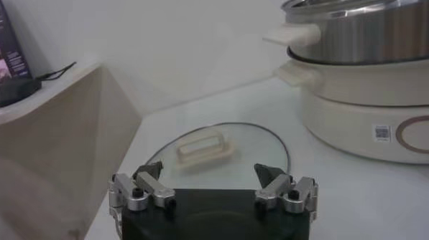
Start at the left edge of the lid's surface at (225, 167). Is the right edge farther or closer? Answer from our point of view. closer
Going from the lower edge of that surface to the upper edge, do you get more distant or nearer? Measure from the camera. more distant
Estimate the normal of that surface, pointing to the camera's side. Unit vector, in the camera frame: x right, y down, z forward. x=-0.27, y=-0.83, z=-0.49
